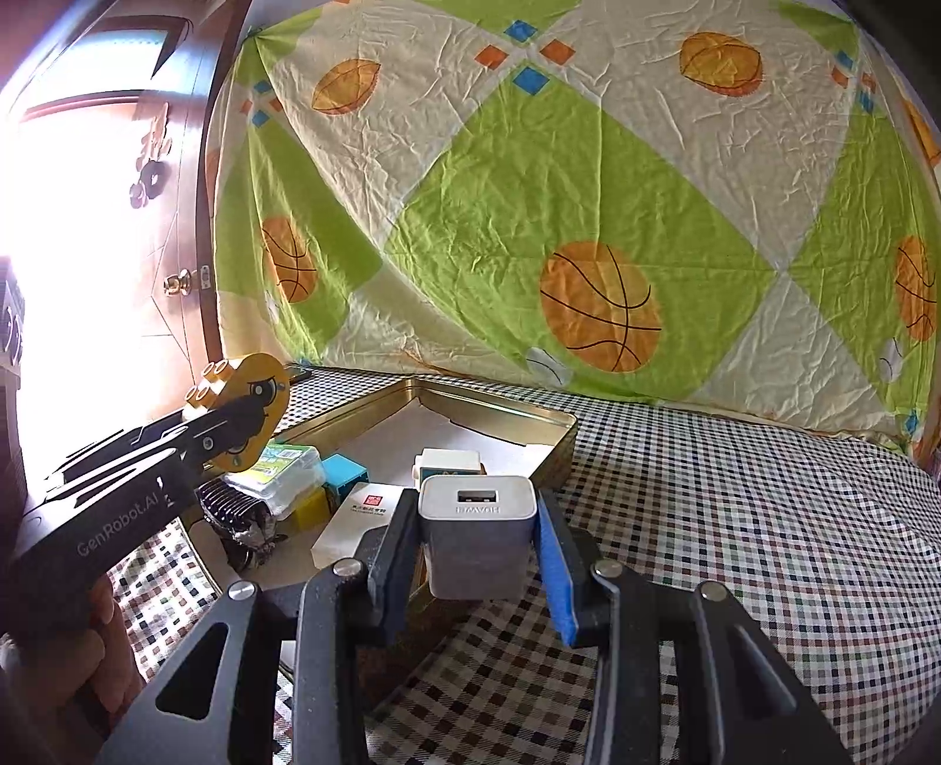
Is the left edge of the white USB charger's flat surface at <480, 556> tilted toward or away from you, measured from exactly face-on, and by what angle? 2° toward.
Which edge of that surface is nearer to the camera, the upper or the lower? Upper.
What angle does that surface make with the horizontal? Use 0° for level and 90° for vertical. 87°.
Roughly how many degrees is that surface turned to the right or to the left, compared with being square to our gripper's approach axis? 0°.
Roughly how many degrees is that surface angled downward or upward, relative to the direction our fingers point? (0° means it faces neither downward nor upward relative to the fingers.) 11° down.
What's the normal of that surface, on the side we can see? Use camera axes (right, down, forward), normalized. (0.00, 0.39, -0.92)
